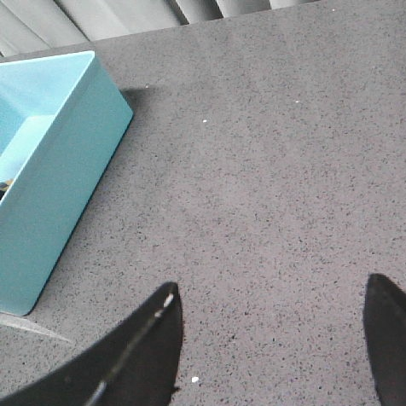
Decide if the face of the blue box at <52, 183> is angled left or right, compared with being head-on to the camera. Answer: Right
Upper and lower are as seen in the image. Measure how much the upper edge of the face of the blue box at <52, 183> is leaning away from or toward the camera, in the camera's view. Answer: 5 degrees toward
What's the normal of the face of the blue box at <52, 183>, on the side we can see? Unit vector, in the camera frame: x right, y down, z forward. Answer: (0.88, 0.08, -0.47)
